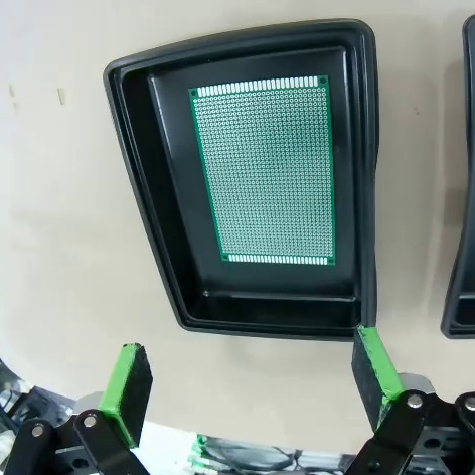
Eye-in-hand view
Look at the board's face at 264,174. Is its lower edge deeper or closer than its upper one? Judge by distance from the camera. deeper
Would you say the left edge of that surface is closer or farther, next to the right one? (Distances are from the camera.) farther
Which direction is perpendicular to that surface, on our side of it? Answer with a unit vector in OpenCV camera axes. [-0.28, 0.51, -0.82]
